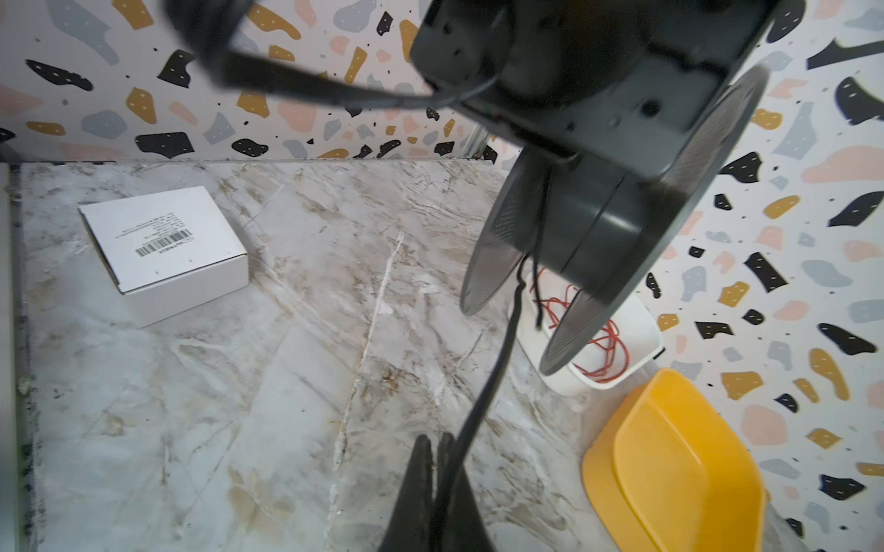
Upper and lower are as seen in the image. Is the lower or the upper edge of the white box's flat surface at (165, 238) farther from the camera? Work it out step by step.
Normal (right, down, forward): (0.42, -0.57, -0.70)
Result: Upper.

